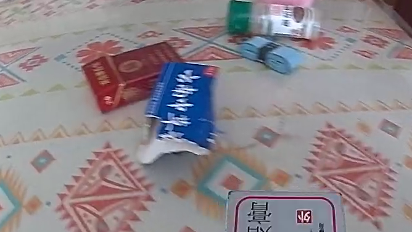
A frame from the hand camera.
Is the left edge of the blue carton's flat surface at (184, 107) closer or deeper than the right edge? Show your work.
Normal (right, down, forward): (-0.09, -0.77, -0.63)
Result: Deeper
